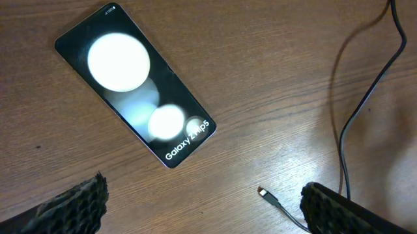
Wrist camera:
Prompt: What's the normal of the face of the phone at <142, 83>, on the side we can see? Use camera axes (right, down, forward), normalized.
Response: (0.28, 0.06, -0.96)

